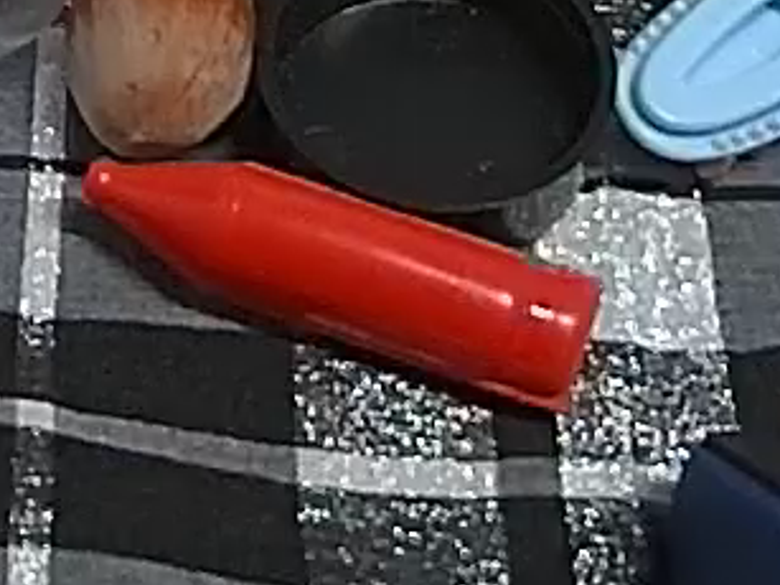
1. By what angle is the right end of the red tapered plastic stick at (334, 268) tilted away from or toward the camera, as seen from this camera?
4 degrees toward the camera.
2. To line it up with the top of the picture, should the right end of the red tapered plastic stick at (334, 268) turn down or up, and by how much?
Turn it 20 degrees up.
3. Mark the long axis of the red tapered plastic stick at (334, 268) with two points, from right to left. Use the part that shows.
(583, 359) and (86, 173)
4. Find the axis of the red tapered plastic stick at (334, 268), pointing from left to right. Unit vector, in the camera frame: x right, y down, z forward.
x=0.94, y=0.35, z=-0.04
